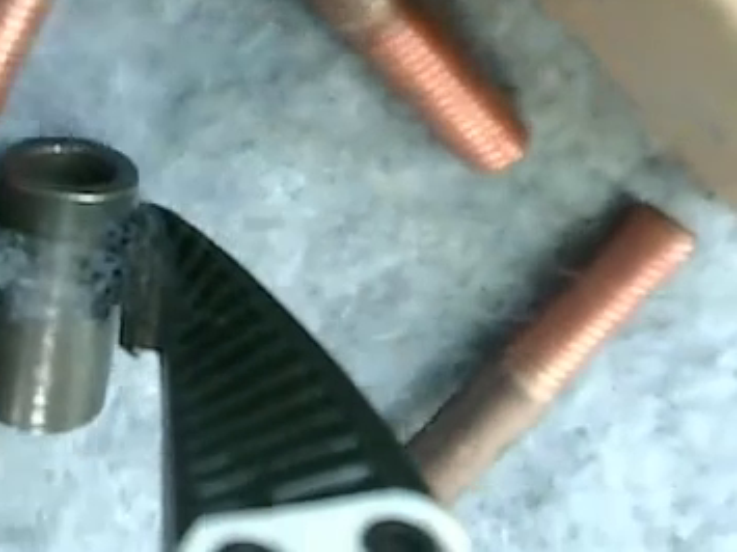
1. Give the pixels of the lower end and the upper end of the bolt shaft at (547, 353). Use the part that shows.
(423, 481) and (674, 222)
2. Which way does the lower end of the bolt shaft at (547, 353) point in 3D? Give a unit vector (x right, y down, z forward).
x=-0.61, y=0.72, z=0.32
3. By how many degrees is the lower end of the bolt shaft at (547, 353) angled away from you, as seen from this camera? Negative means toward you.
16
